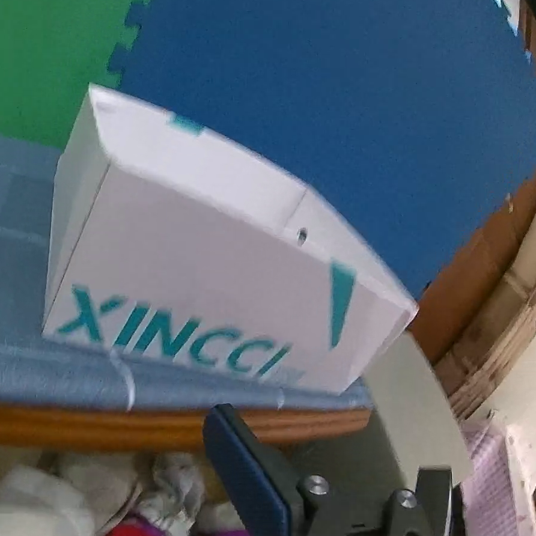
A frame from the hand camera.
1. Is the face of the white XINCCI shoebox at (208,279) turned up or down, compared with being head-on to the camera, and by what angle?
Down by 41 deg
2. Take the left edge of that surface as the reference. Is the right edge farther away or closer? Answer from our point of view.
Farther away
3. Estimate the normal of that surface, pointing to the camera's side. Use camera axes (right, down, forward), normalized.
(0.36, 0.61, -0.70)
